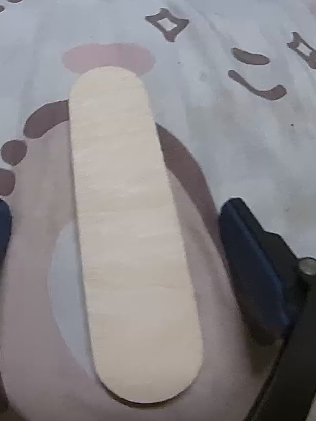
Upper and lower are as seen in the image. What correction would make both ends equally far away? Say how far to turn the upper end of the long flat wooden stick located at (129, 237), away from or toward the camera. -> Turn it toward the camera by 17°.
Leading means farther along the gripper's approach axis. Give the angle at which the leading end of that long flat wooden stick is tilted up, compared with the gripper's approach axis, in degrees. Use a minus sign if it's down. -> 40
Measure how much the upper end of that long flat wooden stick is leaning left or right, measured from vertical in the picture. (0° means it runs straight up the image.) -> Left by 9°.
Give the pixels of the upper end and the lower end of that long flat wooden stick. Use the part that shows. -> (102, 67) and (156, 403)
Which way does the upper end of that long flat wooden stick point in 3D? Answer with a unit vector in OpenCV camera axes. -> x=-0.19, y=-0.94, z=0.28
